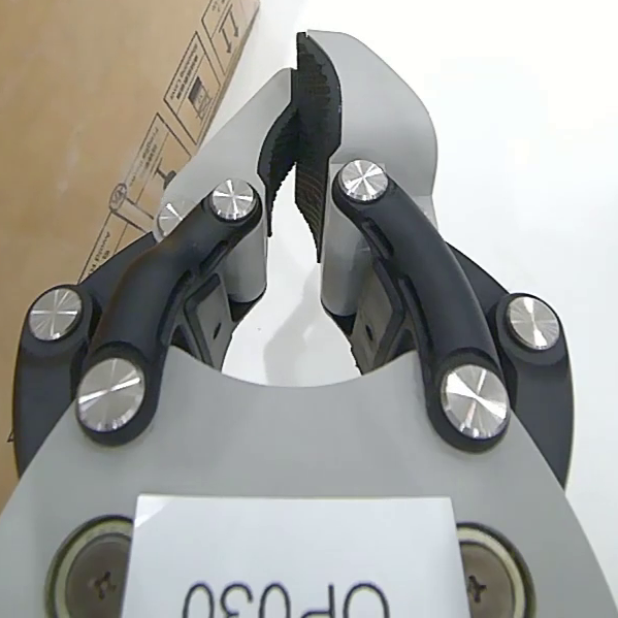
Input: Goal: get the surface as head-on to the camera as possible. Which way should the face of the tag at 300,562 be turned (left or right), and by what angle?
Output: 0°
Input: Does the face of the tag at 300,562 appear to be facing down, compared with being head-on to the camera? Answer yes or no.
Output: No
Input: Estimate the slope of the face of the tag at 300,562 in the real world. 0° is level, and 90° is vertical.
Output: 27°
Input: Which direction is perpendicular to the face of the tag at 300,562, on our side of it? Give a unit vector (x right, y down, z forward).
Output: [0.01, -0.52, -0.85]
